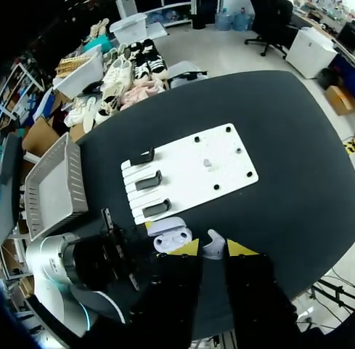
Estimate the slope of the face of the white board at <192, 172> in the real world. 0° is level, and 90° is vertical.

0 deg

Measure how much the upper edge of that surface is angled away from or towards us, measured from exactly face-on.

15 deg away from us

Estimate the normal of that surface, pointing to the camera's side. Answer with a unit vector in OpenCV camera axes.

x=-0.17, y=-0.24, z=-0.96

